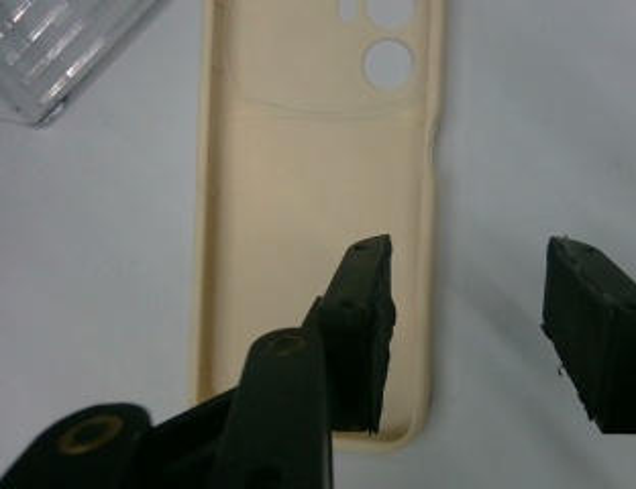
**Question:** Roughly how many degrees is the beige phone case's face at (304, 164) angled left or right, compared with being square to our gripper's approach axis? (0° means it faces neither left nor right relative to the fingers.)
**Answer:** 6° left.

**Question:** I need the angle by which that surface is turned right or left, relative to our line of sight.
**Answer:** 22° left.

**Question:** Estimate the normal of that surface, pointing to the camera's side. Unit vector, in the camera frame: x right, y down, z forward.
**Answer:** (-0.35, 0.01, -0.94)

